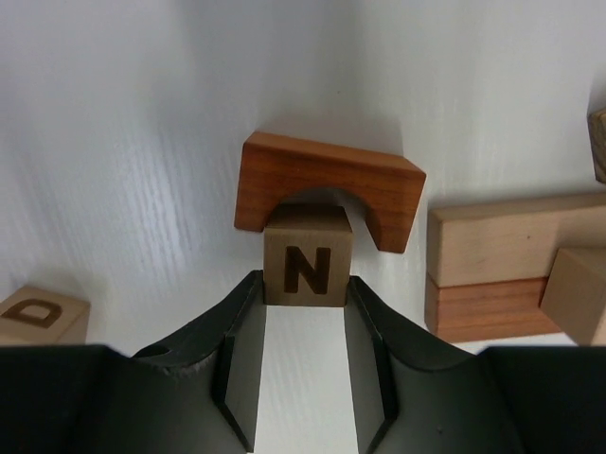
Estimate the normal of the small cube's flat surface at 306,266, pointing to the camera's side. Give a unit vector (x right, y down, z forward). x=0.02, y=0.34, z=-0.94
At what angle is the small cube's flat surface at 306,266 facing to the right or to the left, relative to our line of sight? right by 2 deg
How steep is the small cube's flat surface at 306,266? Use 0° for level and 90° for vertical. 1 deg
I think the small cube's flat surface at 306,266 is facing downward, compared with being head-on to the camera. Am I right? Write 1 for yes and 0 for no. 1
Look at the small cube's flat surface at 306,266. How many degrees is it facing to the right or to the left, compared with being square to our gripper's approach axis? right by 2 deg
